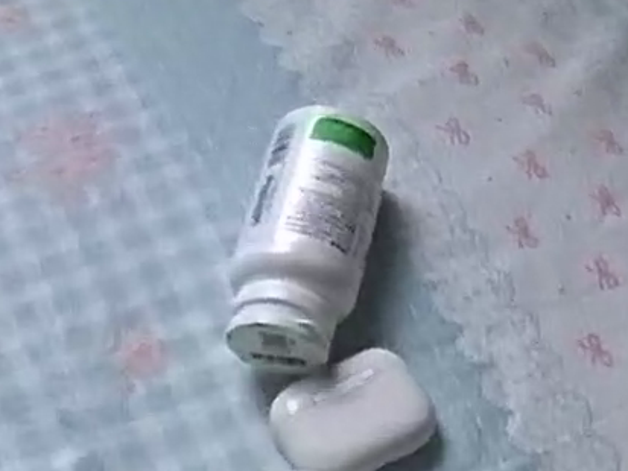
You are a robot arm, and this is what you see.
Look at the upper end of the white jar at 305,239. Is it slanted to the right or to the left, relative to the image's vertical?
right
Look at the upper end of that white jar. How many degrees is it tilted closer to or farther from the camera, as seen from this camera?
farther by 29°
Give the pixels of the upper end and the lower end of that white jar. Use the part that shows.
335,108 and 274,371
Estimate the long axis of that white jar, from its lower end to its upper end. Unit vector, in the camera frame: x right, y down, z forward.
x=0.19, y=-0.85, z=0.49
